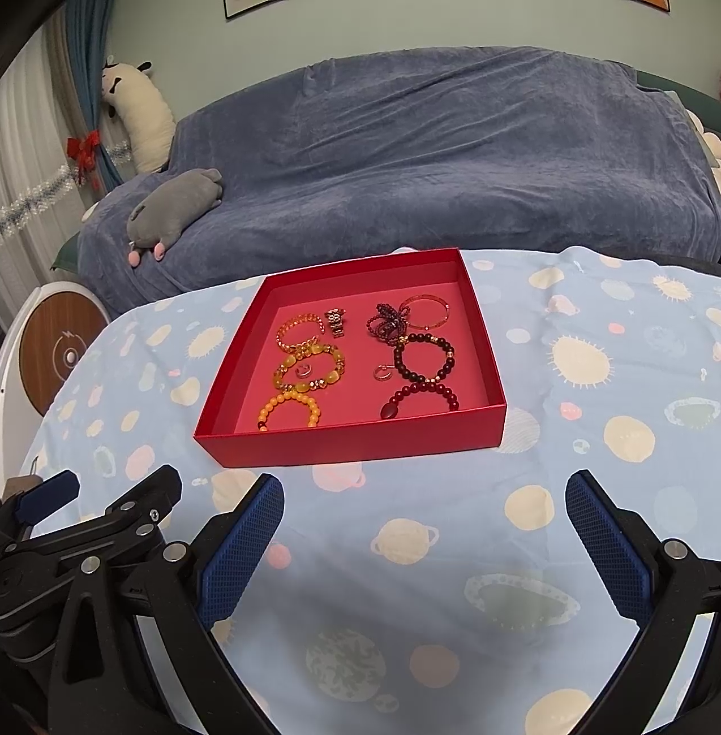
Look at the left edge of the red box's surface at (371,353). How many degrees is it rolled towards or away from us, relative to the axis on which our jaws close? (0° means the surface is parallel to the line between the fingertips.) 5° away from us
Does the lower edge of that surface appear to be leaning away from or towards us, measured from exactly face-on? towards us
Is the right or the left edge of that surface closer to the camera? the right edge
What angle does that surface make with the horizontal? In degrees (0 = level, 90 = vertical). 0°
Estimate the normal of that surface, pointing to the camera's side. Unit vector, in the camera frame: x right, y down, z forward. x=-0.22, y=-0.70, z=-0.68
